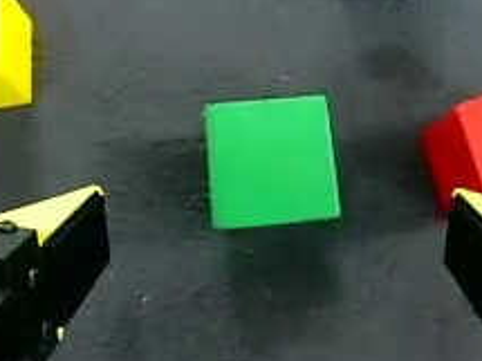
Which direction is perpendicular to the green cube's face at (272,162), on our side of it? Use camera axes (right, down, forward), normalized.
(-0.05, -0.11, -0.99)
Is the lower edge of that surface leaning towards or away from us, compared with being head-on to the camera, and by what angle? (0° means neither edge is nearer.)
9 degrees towards us
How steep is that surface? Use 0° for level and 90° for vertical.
2 degrees
